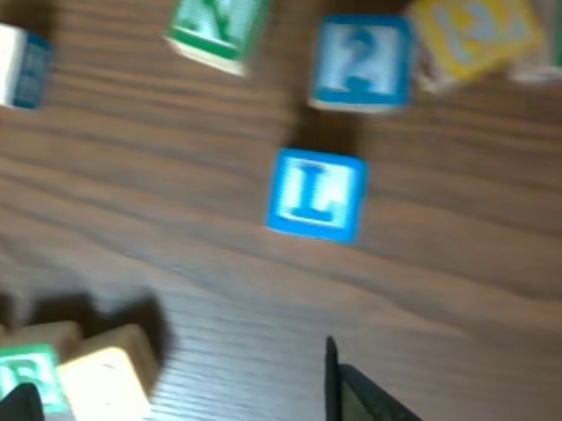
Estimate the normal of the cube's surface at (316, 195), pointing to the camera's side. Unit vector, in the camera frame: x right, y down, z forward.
x=0.02, y=0.07, z=-1.00
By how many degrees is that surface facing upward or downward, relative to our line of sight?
Downward by 2 degrees.
